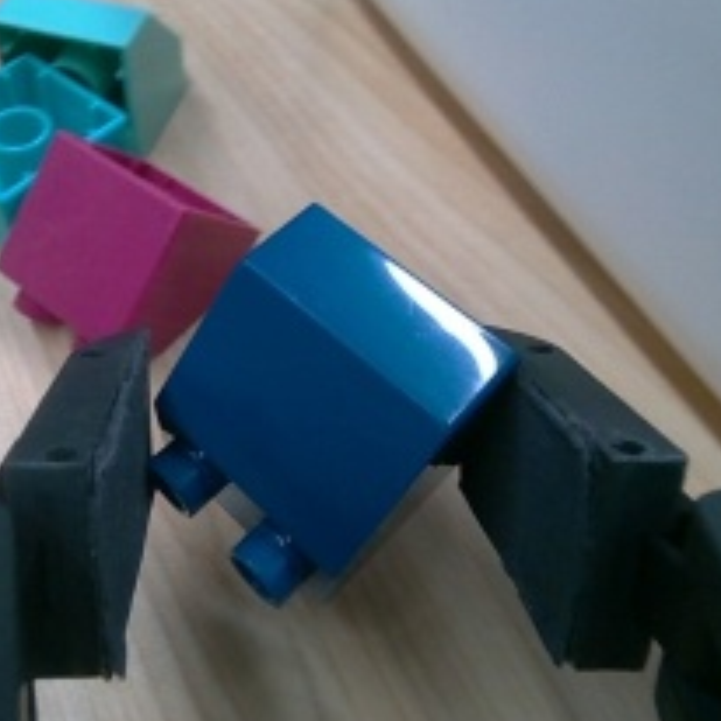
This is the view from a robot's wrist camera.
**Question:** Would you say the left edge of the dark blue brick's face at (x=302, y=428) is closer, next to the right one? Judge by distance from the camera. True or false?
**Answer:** False.

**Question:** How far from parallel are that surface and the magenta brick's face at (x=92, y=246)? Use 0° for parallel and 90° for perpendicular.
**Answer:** 4°.

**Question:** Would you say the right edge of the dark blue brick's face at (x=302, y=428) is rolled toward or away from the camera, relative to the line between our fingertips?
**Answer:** Toward the camera.

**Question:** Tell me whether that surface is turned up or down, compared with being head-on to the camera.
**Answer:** Down.

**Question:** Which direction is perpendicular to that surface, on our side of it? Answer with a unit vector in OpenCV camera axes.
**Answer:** (-0.33, 0.10, -0.94)

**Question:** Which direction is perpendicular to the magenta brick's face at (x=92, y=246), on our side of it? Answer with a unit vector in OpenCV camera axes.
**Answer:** (-0.30, 0.04, -0.95)

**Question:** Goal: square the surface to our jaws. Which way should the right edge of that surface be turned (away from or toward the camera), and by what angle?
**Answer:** Turn it away from the camera by 26°.

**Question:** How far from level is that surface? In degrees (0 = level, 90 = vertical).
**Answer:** 43°.

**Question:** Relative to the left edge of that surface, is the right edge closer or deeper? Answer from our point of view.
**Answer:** Closer.

